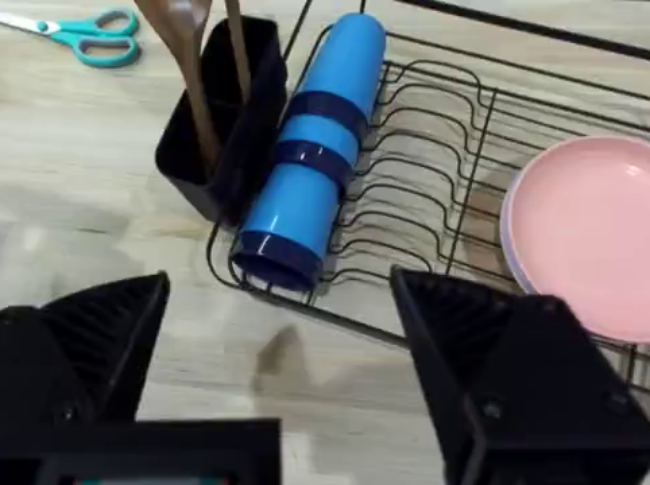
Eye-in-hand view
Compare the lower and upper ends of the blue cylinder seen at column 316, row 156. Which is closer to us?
The lower end
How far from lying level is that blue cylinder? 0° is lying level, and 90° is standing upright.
1 degree
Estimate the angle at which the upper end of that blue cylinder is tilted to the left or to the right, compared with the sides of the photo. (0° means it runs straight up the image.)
18 degrees to the right
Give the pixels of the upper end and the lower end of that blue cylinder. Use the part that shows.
column 363, row 14 and column 274, row 284
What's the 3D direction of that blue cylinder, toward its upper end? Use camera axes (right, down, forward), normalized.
[0.27, -0.91, 0.31]
